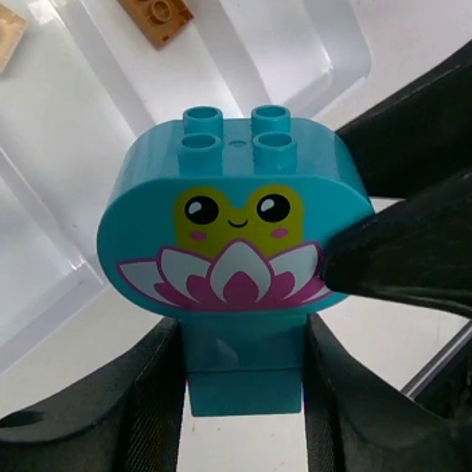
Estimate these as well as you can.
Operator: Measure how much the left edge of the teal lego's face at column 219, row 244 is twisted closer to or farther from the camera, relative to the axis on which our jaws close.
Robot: Closer by 6°
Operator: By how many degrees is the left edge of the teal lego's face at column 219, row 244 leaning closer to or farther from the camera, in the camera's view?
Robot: Closer by 1°
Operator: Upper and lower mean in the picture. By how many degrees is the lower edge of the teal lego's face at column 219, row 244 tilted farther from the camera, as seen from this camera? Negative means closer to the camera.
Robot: 33
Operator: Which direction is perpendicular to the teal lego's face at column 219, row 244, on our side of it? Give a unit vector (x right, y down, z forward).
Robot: [0.04, 0.53, -0.85]
